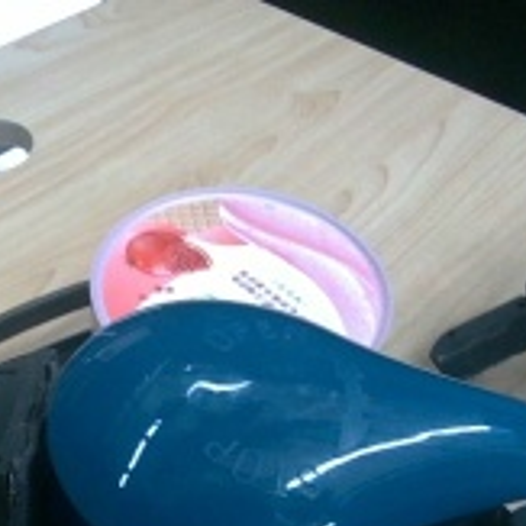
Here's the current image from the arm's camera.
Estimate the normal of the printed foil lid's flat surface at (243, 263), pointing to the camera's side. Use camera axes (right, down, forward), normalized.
[0.15, -0.73, -0.67]
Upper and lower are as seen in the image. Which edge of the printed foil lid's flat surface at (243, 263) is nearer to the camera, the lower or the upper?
lower
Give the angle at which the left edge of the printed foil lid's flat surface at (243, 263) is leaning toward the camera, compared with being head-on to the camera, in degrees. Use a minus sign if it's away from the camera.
11
